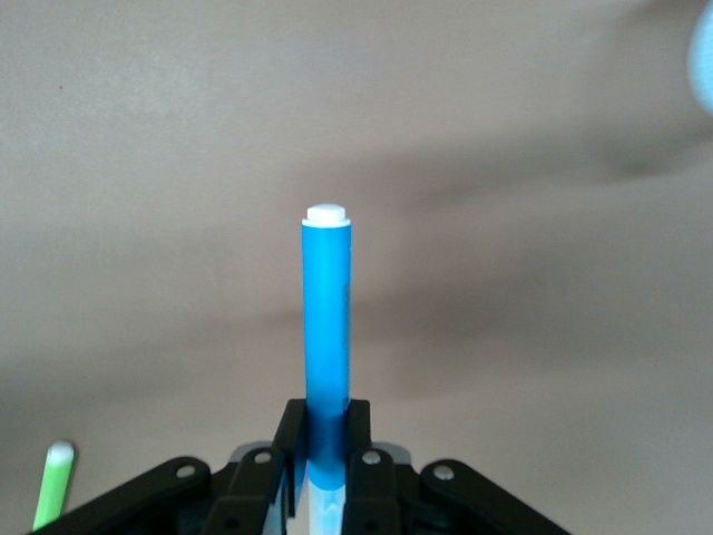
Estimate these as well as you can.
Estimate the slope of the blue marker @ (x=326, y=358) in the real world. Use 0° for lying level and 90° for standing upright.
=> 2°
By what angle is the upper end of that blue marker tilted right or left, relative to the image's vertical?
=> Left by 1°
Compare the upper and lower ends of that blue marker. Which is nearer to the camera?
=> The upper end
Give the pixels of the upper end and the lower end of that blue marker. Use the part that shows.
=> (x=324, y=204) and (x=329, y=534)
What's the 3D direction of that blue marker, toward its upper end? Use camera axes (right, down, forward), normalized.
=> [0.00, -0.96, -0.28]
